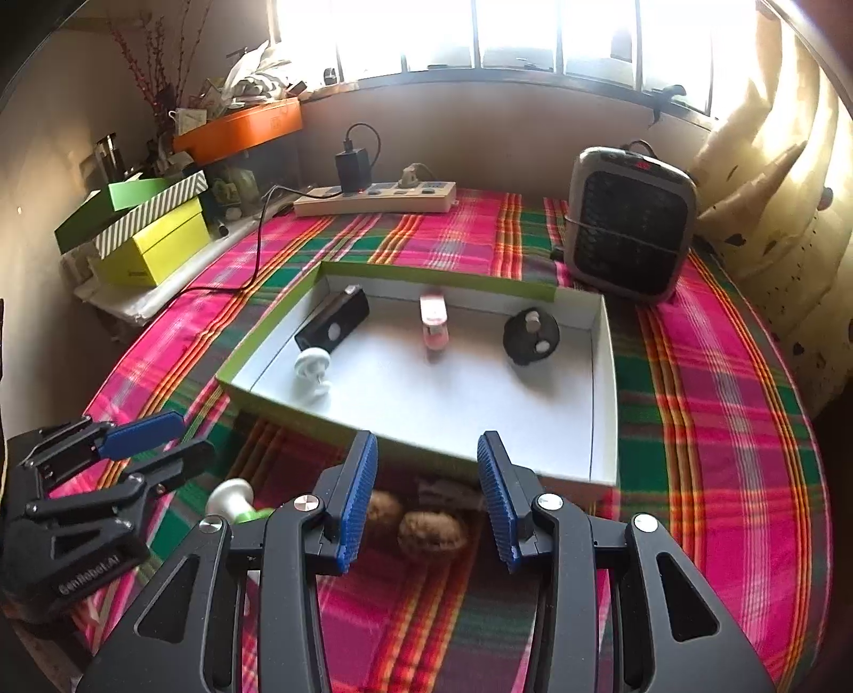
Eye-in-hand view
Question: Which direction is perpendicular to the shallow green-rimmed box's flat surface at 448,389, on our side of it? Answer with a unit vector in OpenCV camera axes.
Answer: [-0.07, -0.70, -0.71]

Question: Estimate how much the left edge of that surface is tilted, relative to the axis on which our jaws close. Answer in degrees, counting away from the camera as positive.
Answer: 5

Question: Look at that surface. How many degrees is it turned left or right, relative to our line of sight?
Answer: left by 2°

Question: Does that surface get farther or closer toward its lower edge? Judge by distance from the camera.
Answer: closer

